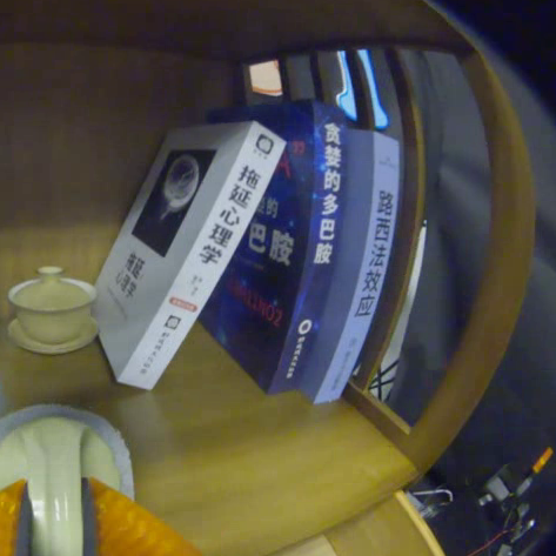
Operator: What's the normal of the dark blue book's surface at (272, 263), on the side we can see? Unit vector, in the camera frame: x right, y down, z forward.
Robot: [-0.77, 0.02, -0.64]
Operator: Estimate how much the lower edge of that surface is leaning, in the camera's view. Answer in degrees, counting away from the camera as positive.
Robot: 1
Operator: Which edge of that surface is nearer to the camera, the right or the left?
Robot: Right.
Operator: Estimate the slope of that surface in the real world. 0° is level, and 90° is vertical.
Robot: 90 degrees.
